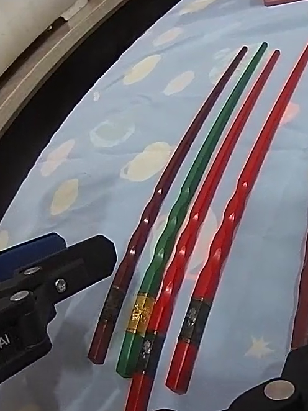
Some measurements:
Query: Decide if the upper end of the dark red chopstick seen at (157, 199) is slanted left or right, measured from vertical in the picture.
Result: right
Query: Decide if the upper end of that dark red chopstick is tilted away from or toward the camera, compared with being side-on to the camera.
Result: away from the camera
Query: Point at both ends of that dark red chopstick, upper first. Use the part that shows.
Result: (246, 46) and (94, 363)
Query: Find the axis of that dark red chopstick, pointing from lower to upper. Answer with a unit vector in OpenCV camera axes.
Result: x=0.41, y=-0.82, z=0.41
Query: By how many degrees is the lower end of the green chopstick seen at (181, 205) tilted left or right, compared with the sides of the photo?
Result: left by 23°
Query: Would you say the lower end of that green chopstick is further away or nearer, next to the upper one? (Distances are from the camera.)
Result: nearer
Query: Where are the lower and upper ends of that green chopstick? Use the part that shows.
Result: (123, 376) and (266, 43)
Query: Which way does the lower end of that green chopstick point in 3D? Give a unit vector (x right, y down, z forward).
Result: x=-0.40, y=0.81, z=-0.43
